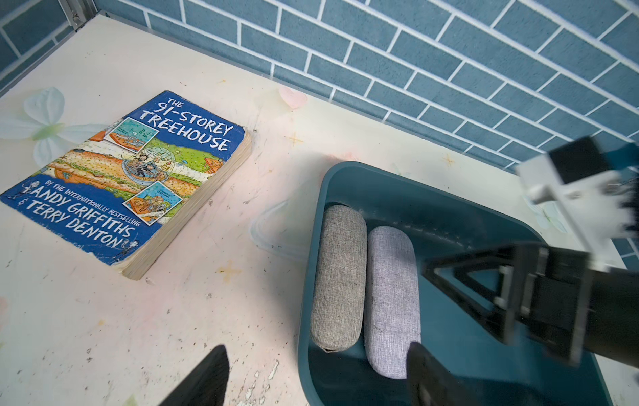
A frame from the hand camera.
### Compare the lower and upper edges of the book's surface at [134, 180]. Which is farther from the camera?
the upper edge

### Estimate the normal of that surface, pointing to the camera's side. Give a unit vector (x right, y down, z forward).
x=0.21, y=-0.55, z=-0.81

